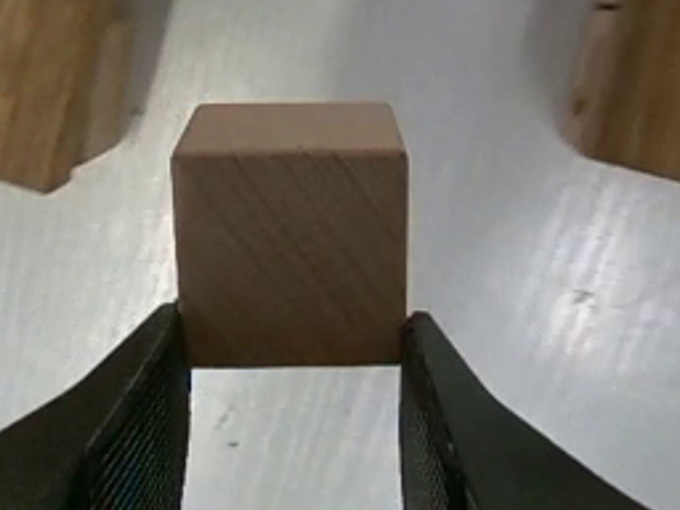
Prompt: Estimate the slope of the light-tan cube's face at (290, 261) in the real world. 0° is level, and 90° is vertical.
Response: 5°

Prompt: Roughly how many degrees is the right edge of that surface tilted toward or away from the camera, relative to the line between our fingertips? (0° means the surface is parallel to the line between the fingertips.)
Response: 2° away from the camera

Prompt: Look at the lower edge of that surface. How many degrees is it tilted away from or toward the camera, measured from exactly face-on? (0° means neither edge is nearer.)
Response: 14° away from the camera

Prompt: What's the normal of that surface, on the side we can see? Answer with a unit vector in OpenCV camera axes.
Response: [0.03, 0.23, -0.97]

